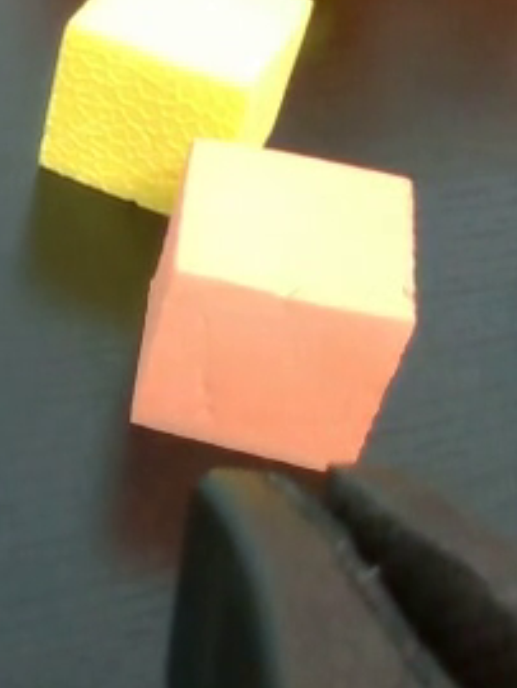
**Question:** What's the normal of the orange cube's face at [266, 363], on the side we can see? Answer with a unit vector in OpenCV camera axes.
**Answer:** (-0.10, 0.62, -0.78)

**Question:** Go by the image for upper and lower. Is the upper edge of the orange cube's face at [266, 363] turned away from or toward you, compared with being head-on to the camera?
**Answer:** Toward

